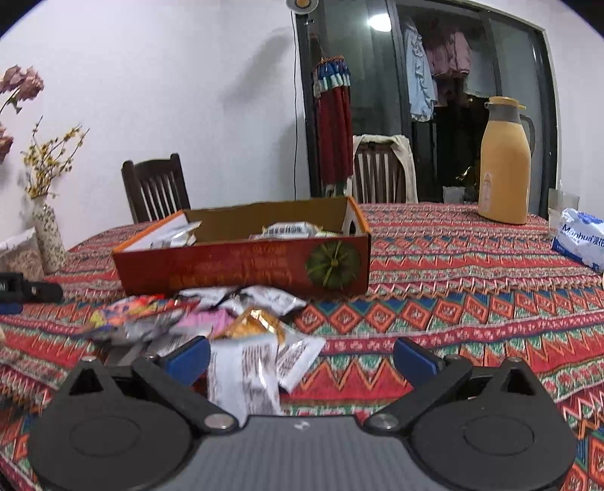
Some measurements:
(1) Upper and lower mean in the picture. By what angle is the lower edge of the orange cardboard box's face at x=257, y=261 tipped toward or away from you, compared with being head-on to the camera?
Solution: Away by 26°
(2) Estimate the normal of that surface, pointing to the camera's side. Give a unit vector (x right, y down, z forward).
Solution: [-0.07, 0.38, -0.92]
